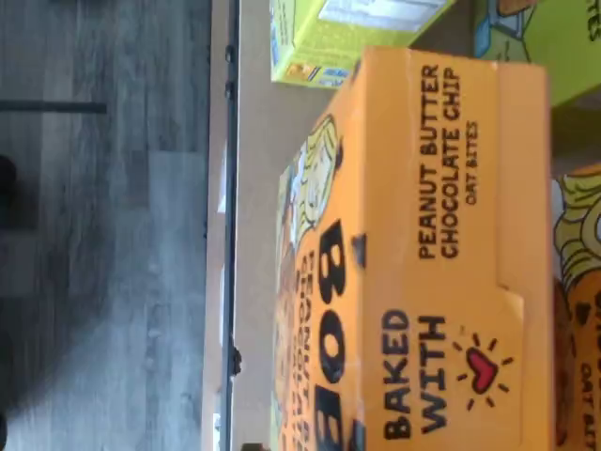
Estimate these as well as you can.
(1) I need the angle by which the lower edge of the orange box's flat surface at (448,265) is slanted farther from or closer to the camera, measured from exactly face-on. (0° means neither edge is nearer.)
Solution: 3° closer to the camera.
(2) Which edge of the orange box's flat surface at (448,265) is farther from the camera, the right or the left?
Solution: The right edge.
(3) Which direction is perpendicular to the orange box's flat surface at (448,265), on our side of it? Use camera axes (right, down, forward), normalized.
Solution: x=0.20, y=-0.11, z=-0.97
